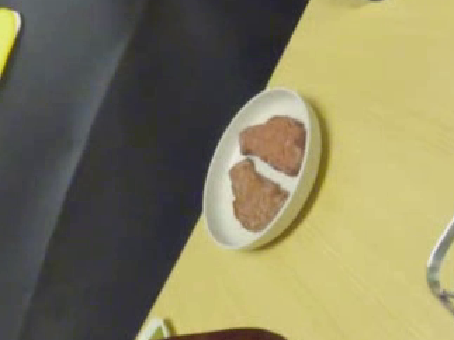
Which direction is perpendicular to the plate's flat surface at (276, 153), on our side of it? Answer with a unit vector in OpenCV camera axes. (-0.83, -0.29, -0.47)
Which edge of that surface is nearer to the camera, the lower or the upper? the lower edge
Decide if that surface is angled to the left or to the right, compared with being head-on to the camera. to the left
